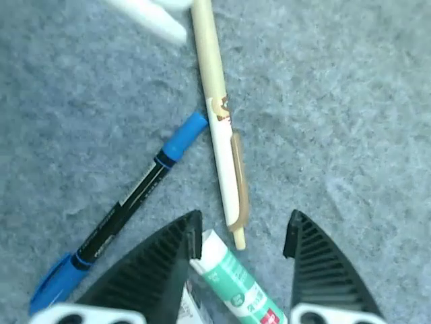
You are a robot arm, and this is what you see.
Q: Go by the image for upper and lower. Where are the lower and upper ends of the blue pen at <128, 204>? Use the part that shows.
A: <33, 316> and <203, 115>
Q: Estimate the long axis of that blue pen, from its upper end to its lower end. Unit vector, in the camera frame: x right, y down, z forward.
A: (-0.65, 0.75, 0.09)
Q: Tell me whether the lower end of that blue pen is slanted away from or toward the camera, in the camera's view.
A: away
